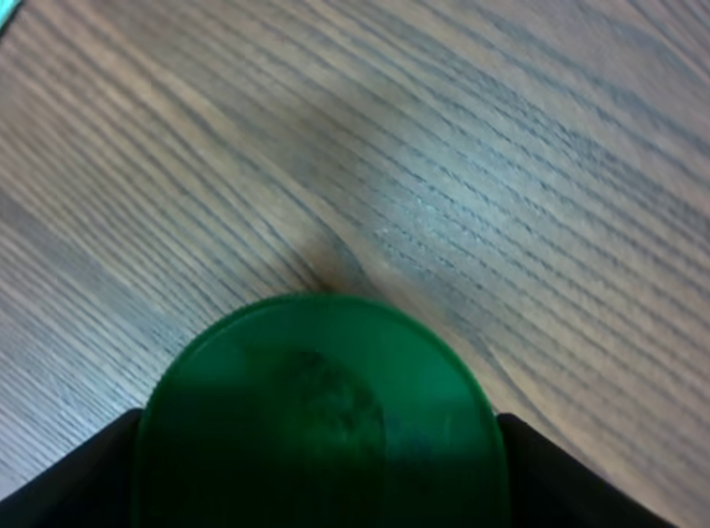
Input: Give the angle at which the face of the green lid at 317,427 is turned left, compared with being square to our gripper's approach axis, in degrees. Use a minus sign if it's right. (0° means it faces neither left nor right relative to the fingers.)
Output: 1
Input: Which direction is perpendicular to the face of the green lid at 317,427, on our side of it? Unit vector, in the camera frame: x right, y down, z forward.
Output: [0.02, -0.19, -0.98]
